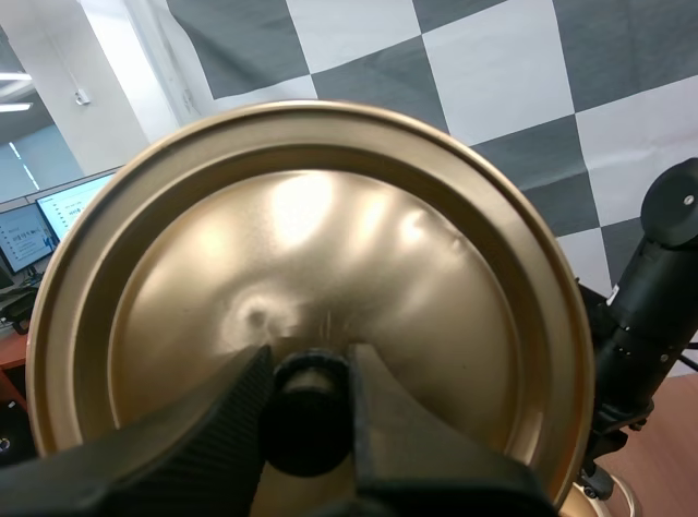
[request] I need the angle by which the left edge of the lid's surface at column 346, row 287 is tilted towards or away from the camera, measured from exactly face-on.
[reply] Away by 2°.
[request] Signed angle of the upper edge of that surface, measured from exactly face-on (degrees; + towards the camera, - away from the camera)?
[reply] 3
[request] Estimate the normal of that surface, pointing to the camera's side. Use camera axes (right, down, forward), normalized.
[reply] x=-0.04, y=-0.01, z=-1.00
